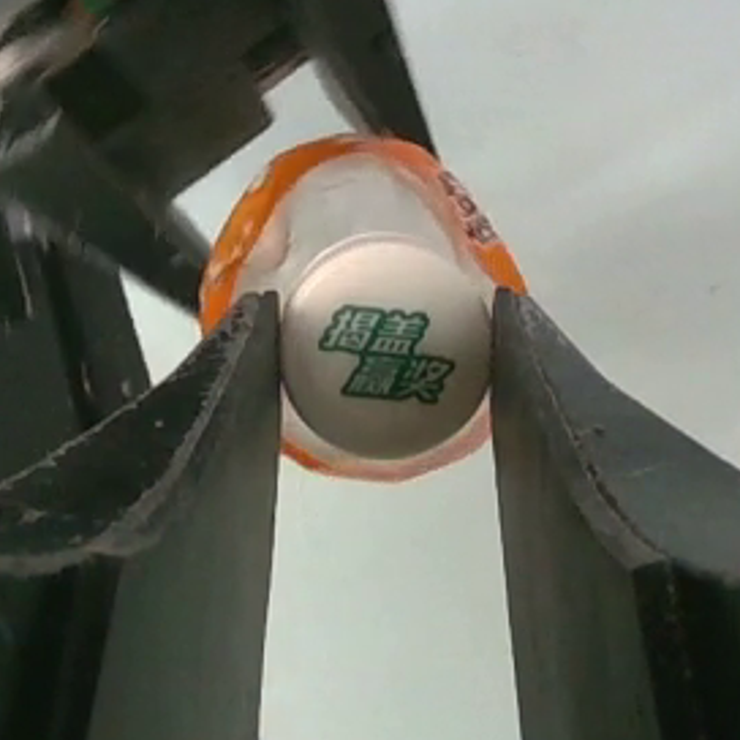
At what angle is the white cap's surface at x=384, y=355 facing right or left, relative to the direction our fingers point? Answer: right by 7°
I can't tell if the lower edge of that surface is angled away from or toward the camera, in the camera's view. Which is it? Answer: away from the camera
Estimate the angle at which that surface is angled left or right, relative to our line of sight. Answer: right by 4°
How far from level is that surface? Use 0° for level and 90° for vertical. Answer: 42°
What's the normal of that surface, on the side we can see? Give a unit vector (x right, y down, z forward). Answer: (0.06, 0.31, -0.95)
